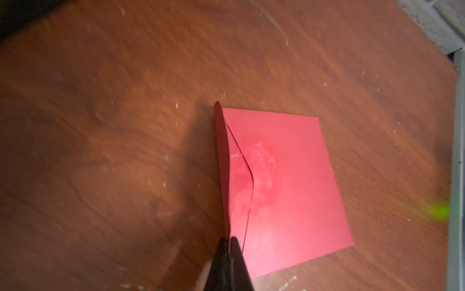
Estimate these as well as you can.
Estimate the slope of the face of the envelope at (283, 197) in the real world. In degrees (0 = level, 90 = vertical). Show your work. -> Normal (right, down, forward): x=0.40, y=-0.25, z=-0.88
Up: x=0.32, y=-0.24, z=-0.92
Result: 5 degrees
